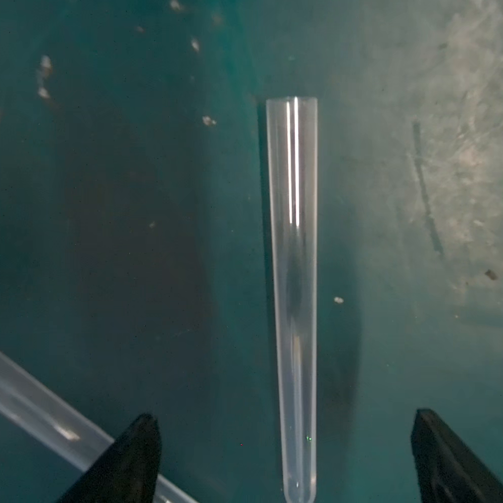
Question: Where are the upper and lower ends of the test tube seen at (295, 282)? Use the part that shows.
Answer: (290, 97) and (299, 502)

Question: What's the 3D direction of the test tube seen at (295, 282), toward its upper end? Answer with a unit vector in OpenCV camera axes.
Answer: (-0.06, -0.94, -0.34)

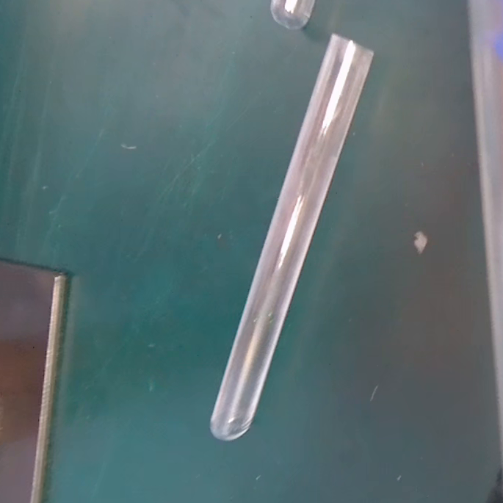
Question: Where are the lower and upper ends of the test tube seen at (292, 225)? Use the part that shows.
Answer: (224, 439) and (352, 41)

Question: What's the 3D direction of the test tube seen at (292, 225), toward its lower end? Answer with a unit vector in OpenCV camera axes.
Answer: (-0.24, 0.91, 0.34)

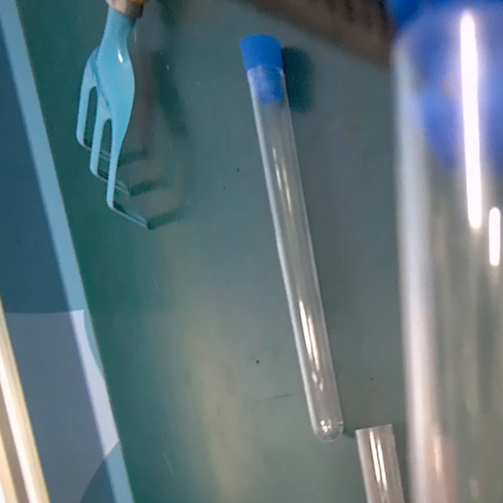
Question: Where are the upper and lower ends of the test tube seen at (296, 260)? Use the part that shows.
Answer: (257, 35) and (327, 441)

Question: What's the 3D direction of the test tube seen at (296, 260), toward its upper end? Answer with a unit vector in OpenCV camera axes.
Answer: (-0.12, -0.96, 0.26)

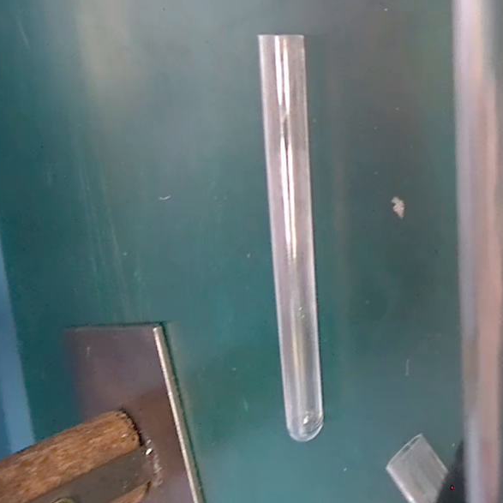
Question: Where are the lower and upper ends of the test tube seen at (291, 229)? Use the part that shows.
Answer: (305, 441) and (279, 35)

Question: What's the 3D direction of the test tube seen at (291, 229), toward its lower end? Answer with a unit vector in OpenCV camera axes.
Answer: (0.11, 0.95, 0.30)

